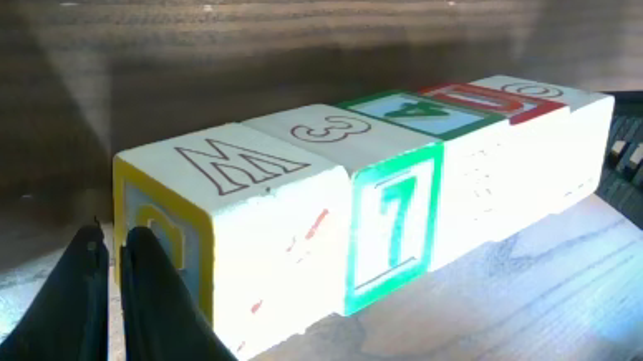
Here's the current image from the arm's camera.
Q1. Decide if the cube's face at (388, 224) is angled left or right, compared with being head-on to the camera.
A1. right

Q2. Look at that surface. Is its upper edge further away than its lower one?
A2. no

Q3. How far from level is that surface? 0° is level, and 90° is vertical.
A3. 2°

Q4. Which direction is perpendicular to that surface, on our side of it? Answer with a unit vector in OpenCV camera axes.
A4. [0.75, 0.34, -0.57]

